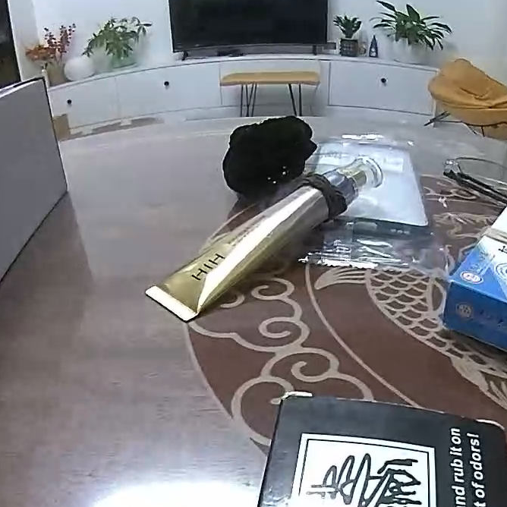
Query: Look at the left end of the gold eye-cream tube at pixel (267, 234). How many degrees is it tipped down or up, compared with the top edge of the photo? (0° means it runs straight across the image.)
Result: 35° down.
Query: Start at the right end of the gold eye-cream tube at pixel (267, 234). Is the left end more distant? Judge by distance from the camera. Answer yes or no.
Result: No.
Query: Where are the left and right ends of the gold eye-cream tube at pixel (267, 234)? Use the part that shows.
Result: (162, 314) and (377, 163)
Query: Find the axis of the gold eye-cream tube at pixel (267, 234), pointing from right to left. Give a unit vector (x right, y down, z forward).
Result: [-0.75, 0.57, -0.34]
